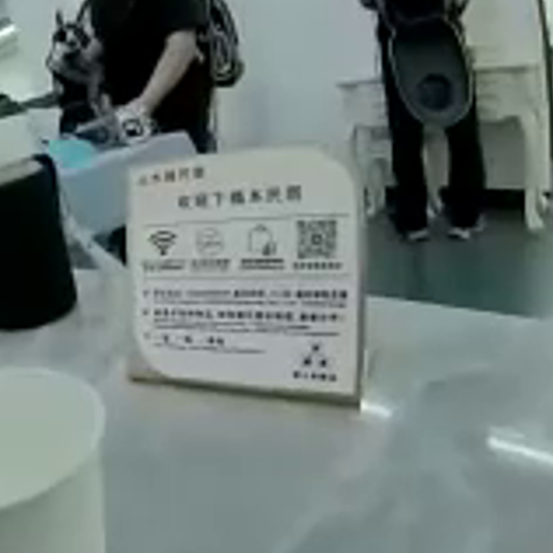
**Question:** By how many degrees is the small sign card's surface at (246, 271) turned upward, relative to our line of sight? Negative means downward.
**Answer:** 1

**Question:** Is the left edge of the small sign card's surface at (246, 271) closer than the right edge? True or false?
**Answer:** False.

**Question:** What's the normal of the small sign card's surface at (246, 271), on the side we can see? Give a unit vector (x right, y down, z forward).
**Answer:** (-0.19, 0.00, -0.98)

